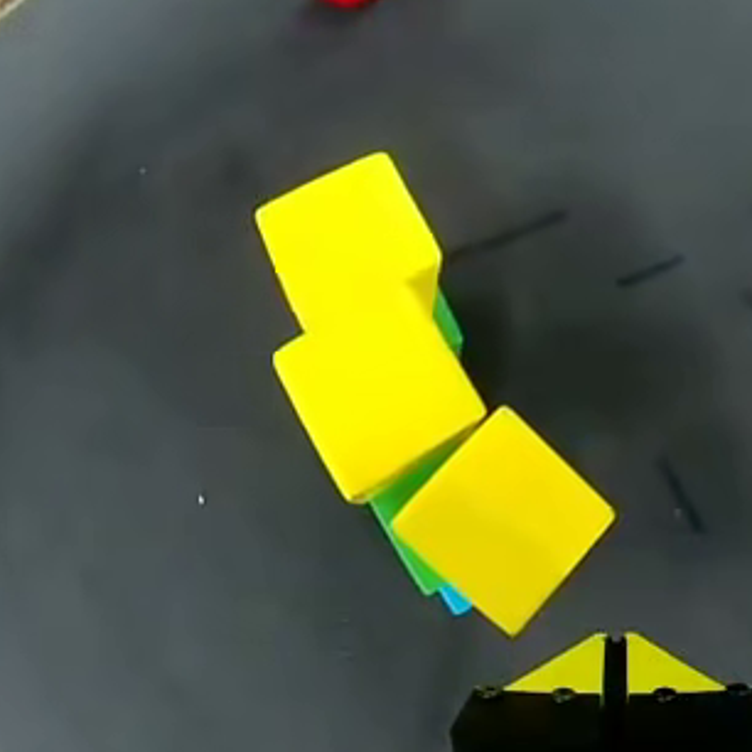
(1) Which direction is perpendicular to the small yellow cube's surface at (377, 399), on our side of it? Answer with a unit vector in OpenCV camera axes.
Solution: x=-0.08, y=-0.25, z=-0.97
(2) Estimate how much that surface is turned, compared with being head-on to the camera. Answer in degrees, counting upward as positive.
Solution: 12
